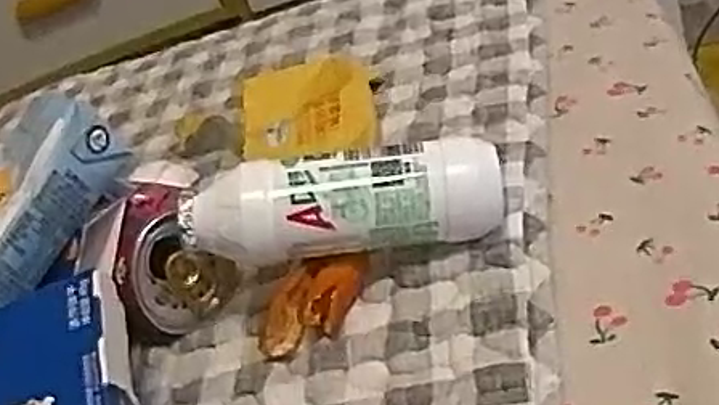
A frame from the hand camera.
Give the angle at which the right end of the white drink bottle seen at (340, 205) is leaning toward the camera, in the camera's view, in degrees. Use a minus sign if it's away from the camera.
3
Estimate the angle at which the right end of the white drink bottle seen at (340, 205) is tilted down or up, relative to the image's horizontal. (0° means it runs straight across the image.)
7° up.
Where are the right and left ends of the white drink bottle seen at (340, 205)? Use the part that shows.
(504, 188) and (177, 226)
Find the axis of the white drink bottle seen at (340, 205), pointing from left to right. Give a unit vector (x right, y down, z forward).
[1.00, -0.09, -0.03]
